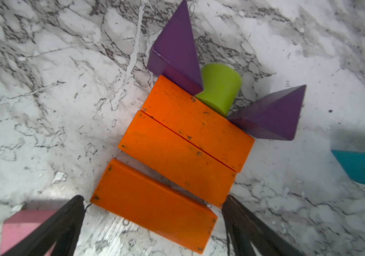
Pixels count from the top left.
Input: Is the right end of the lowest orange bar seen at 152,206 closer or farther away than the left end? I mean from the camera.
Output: farther away
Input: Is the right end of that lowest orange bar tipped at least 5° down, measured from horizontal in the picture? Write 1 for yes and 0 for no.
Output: 1
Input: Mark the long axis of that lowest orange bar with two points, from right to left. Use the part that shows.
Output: 213,239 and 100,177
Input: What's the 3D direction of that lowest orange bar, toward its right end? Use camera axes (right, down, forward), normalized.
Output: x=0.83, y=0.49, z=0.27
